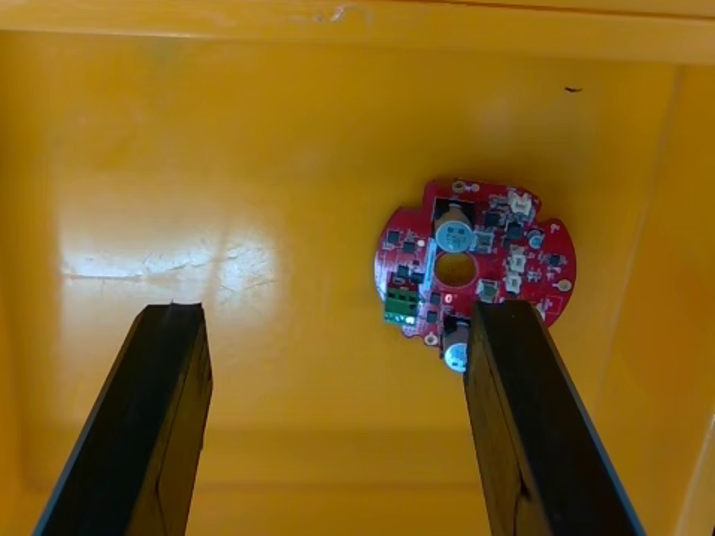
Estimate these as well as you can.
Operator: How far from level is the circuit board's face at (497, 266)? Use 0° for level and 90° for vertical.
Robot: 5 degrees
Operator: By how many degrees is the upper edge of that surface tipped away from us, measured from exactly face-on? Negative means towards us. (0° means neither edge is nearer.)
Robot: -34
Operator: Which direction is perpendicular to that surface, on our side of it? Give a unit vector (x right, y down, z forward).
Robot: x=0.04, y=0.55, z=-0.83
